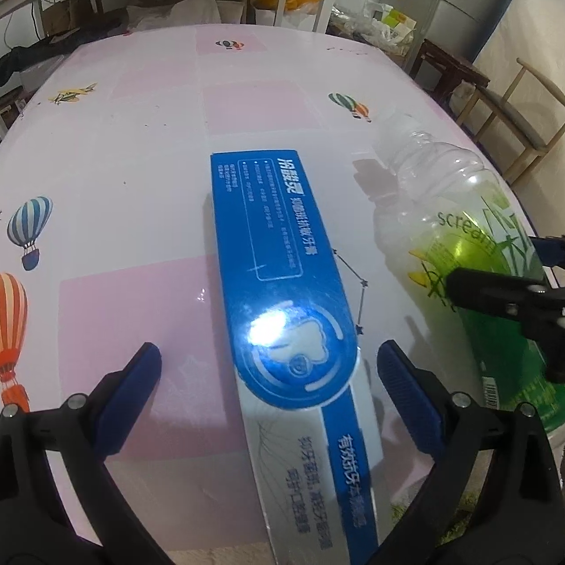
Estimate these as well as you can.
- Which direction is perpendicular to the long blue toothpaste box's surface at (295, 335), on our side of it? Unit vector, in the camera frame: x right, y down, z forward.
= x=0.14, y=-0.39, z=-0.91
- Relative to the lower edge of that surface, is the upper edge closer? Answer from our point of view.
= no
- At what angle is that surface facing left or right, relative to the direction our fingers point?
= 7 deg right
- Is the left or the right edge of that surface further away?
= right
